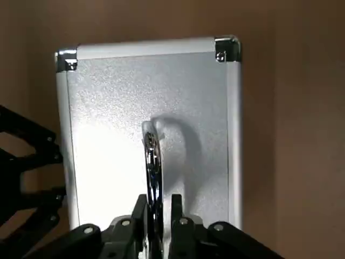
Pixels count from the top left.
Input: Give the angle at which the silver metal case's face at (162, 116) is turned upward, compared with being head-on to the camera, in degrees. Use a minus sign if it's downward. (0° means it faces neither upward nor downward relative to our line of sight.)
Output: -2
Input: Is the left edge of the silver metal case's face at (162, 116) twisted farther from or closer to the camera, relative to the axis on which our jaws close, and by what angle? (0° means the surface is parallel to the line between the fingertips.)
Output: 2° farther
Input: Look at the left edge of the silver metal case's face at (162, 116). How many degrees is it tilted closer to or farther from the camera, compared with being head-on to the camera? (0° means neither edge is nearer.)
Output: 5° farther
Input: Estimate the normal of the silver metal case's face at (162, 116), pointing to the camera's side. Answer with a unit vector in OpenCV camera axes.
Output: (-0.04, 0.10, -0.99)
